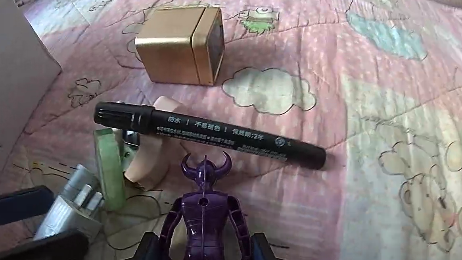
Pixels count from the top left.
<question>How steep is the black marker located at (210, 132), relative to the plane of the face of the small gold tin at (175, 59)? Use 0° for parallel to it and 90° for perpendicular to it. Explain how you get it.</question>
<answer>Ends: right (325, 160); left (94, 111)
Axis, left to right (right, down, forward): [0.97, 0.22, 0.11]
Other normal: [-0.19, 0.81, -0.55]
Result: 4 deg</answer>
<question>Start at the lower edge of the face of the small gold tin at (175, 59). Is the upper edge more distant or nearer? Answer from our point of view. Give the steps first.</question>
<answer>Normal (right, down, forward): [-0.19, 0.81, -0.55]
Result: nearer</answer>
